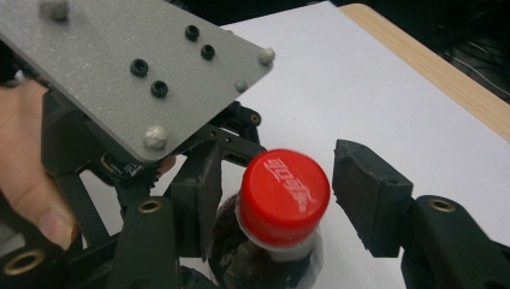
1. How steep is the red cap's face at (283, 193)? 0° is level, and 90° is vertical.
5°
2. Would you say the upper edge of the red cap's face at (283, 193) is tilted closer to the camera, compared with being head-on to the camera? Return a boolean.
False
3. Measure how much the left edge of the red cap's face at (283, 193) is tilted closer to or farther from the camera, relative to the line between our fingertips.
5° closer
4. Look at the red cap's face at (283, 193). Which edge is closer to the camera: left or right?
Left
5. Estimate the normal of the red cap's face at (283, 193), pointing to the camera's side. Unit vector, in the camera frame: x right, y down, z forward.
x=0.10, y=-0.58, z=-0.81
